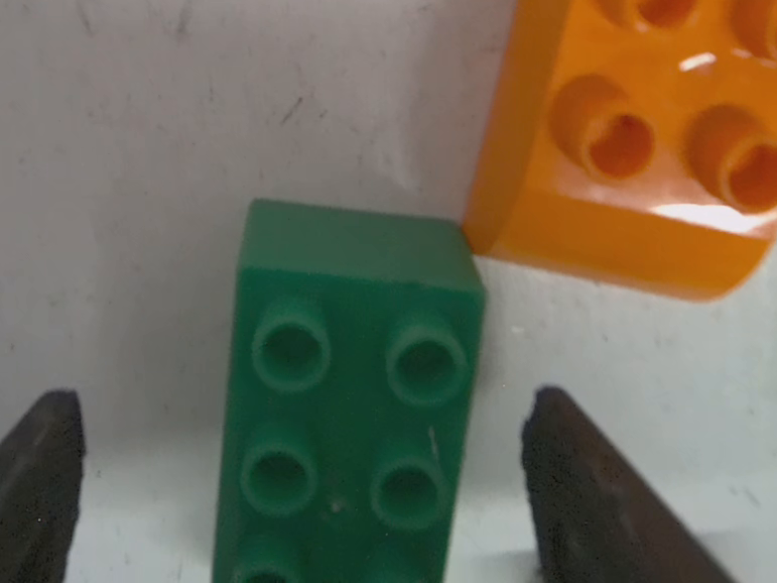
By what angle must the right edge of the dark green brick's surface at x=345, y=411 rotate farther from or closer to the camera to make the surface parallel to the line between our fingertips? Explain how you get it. Normal (right, down, forward): (0.11, 0.47, -0.88)
Line between the fingertips: (0.99, -0.03, 0.16)
Result: turn it 2° farther from the camera
